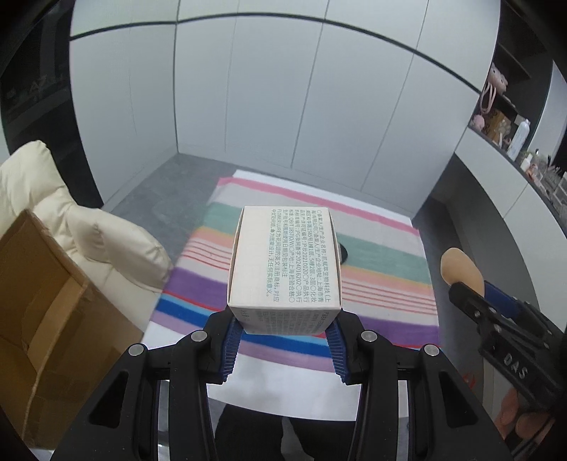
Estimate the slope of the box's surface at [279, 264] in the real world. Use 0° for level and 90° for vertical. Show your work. Normal (right, down, forward): x=0.00, y=-0.57, z=-0.82
Up: x=0.16, y=-0.67, z=-0.73
Result: 12 degrees
